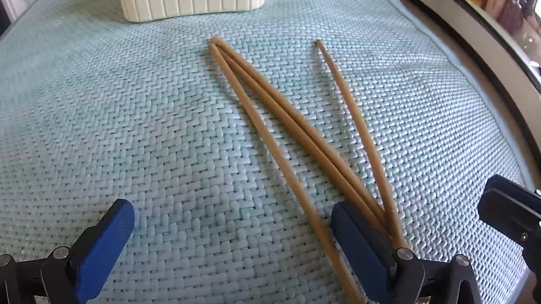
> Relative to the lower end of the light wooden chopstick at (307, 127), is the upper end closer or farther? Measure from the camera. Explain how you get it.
Ends: upper (214, 36); lower (389, 226)
Axis, lower to upper (right, down, forward): x=-0.60, y=-0.73, z=0.33
Result: farther
